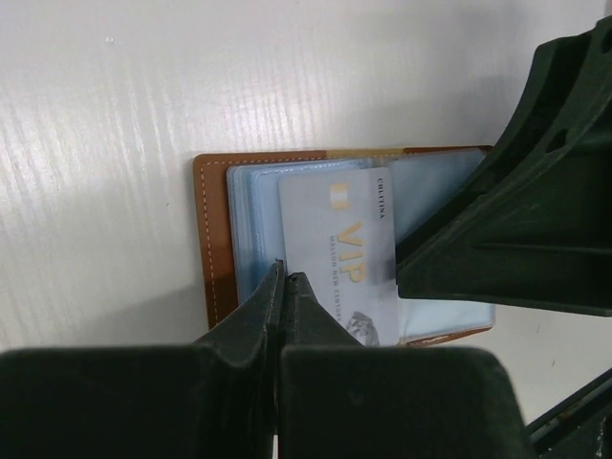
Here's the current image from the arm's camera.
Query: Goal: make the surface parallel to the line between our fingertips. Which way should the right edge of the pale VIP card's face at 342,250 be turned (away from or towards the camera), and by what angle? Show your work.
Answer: Normal (right, down, forward): (0.35, 0.08, -0.93)
Line between the fingertips: (1.00, 0.00, -0.01)
Result: Turn it towards the camera by 21°.
